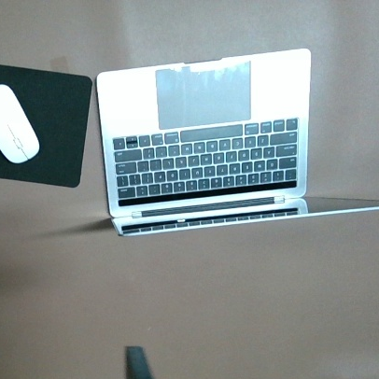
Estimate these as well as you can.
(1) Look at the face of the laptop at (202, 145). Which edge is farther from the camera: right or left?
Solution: The right edge
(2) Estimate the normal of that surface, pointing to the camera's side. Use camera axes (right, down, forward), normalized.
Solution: (0.28, 0.14, -0.95)
